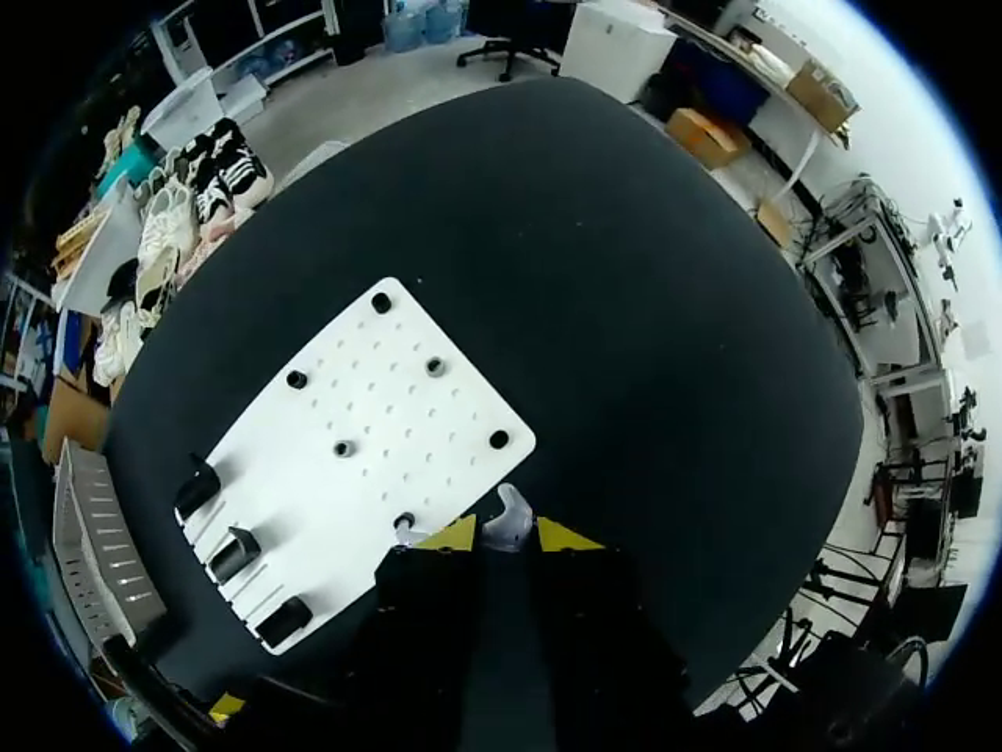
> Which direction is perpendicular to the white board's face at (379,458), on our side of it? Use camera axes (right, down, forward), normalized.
x=0.07, y=-0.20, z=-0.98
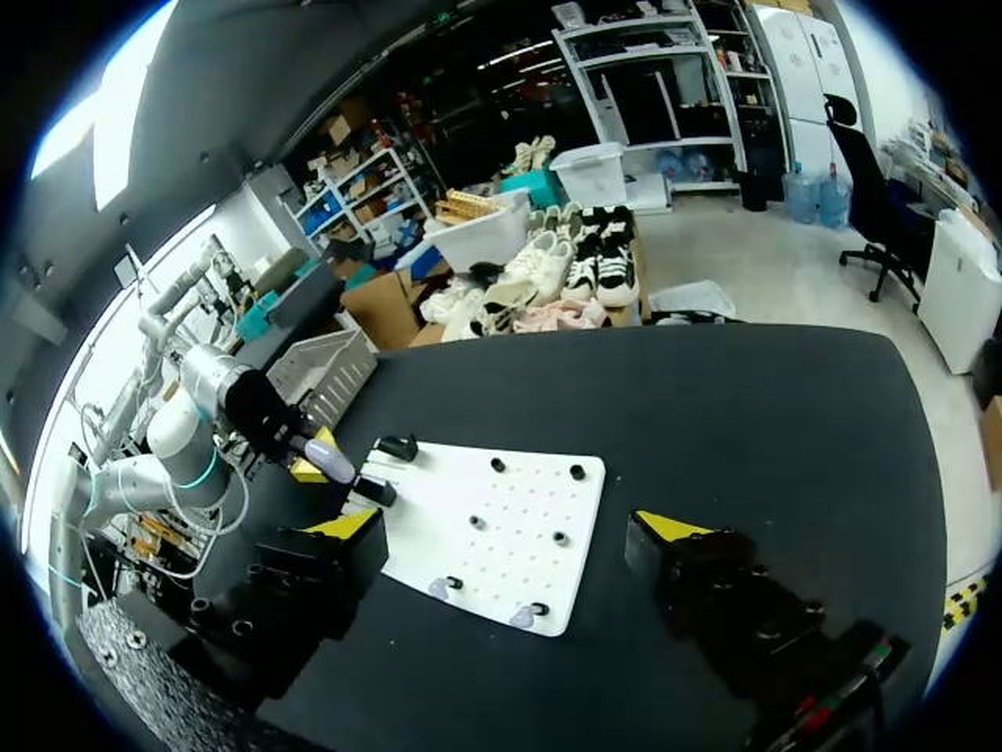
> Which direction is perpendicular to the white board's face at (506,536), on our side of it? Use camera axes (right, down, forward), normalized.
x=-0.40, y=-0.66, z=-0.63
